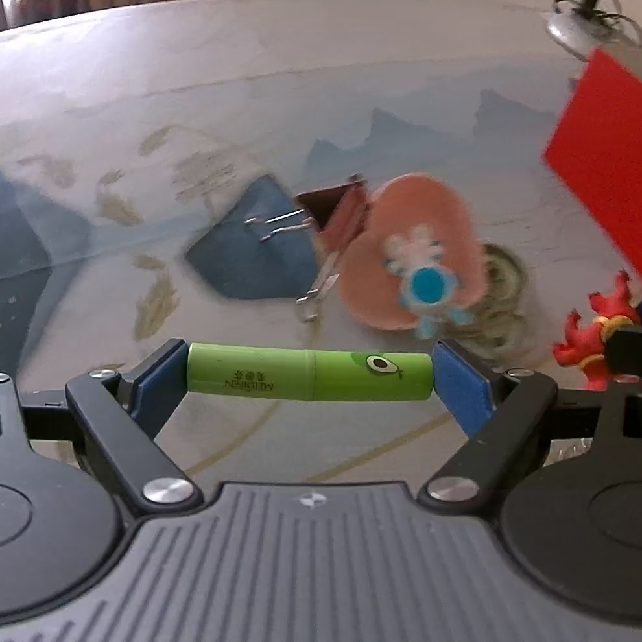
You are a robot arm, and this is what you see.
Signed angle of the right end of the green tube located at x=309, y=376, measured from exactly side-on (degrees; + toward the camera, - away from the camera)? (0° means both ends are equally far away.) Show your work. Ends: right x=432, y=380; left x=187, y=366
Axis, left to right (right, down, forward): (1.00, 0.06, 0.07)
Result: -3
